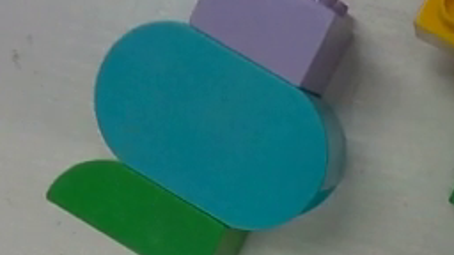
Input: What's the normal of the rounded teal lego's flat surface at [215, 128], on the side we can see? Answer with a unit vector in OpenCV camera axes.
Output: [-0.29, -0.01, -0.96]
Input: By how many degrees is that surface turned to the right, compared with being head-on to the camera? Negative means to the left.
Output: -18
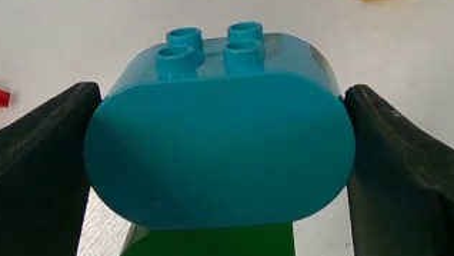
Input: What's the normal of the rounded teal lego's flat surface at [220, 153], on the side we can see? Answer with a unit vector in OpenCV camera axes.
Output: [-0.05, 0.38, -0.92]
